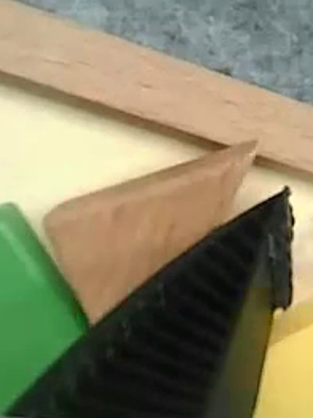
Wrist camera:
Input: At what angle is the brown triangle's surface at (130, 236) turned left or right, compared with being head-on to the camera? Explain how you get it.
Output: Normal (right, down, forward): [-0.04, 0.23, -0.97]
Result: 4° left.
